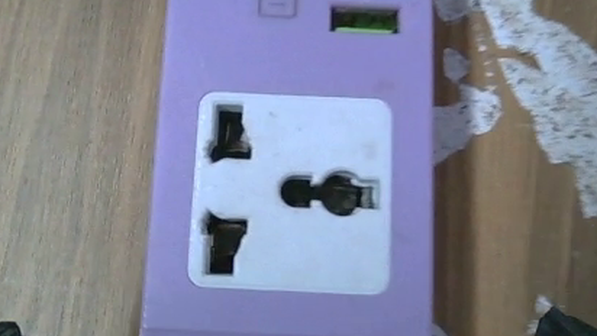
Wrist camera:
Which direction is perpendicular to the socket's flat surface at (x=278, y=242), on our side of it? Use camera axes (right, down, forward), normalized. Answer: [0.03, -0.15, -0.99]
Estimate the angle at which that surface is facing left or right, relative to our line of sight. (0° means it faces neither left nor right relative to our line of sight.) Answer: 0 degrees
